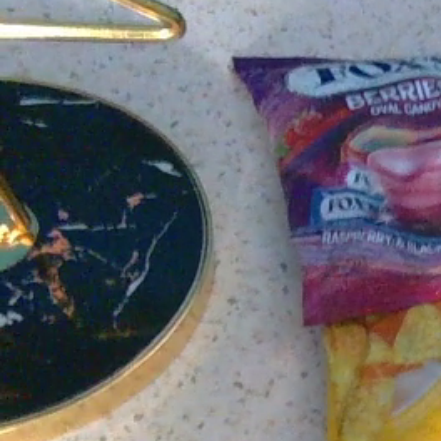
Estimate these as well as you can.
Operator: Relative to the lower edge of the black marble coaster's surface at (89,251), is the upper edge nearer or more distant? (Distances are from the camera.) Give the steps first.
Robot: Normal (right, down, forward): (-0.04, -0.54, -0.84)
Result: More distant
